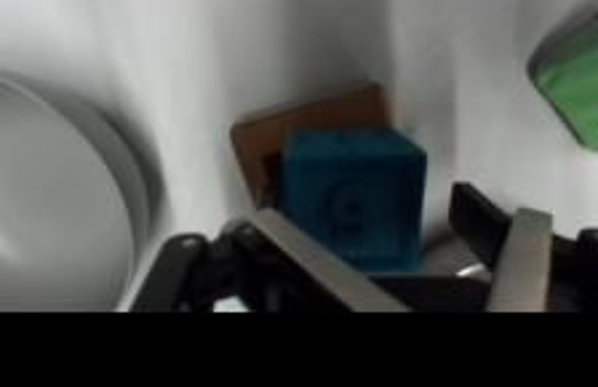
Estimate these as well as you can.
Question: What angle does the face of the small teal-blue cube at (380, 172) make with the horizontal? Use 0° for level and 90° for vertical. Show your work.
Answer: Normal (right, down, forward): (0.01, 0.38, -0.92)
Up: (-0.02, 0.37, -0.93)
Result: 2°

